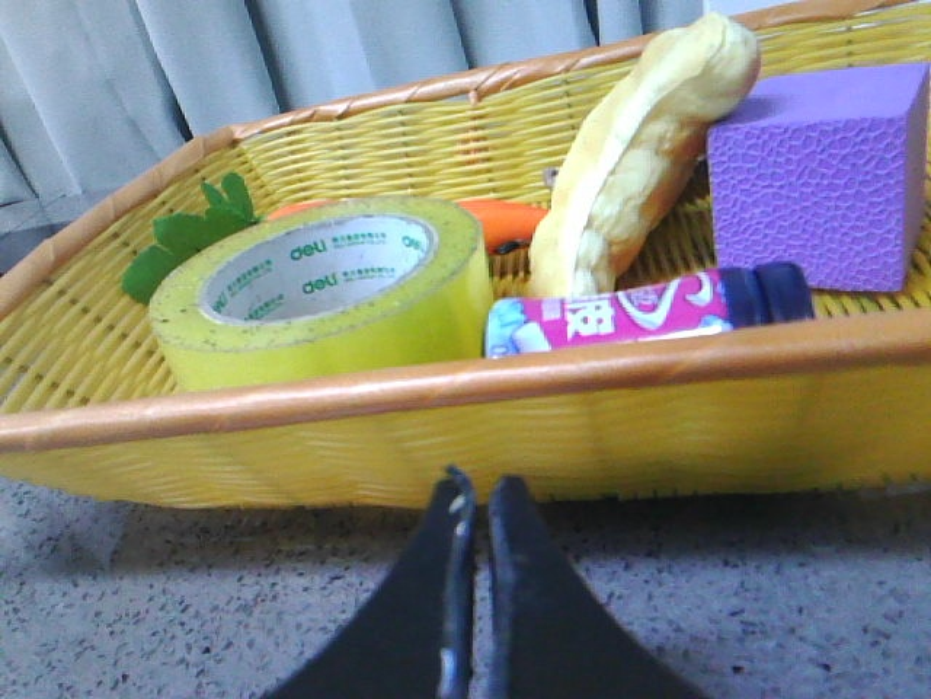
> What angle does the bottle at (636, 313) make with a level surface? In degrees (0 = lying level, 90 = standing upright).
3 degrees
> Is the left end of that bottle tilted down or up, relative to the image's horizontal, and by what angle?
Down by 8 degrees
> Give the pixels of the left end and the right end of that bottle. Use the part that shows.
(482, 334) and (810, 289)
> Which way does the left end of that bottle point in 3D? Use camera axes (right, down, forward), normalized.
(-0.96, 0.13, 0.26)
